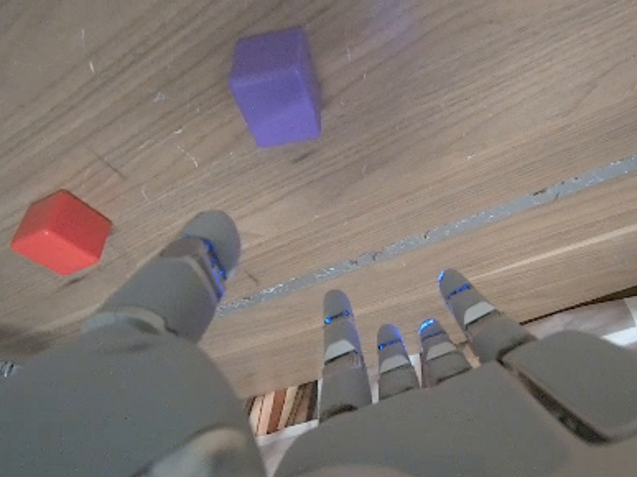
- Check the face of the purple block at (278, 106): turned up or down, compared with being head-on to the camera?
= Down
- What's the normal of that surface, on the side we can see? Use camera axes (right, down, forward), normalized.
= [0.00, 0.75, -0.66]
